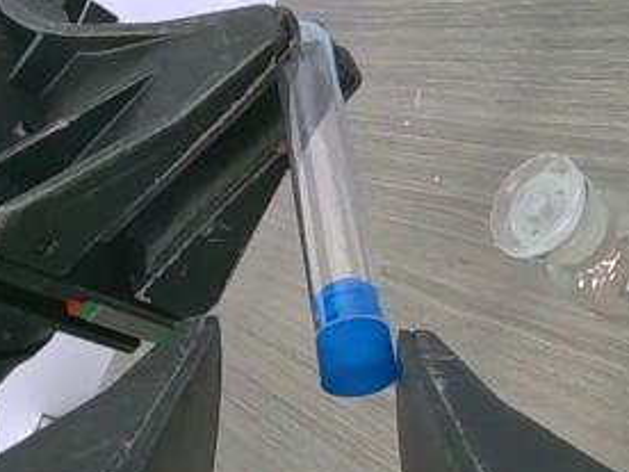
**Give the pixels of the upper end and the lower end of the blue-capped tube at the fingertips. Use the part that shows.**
(299, 22) and (362, 396)

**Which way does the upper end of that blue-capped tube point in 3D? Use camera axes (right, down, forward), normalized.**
(-0.12, -0.78, 0.61)

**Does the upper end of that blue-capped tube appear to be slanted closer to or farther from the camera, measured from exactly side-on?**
Farther.

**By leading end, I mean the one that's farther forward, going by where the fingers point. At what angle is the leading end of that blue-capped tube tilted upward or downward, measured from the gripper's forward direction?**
Up by 3°.

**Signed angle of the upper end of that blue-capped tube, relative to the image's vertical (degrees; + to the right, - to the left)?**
-10

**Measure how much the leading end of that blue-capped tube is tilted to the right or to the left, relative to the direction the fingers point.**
Left by 7°.

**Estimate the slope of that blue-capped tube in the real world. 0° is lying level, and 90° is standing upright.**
3°.

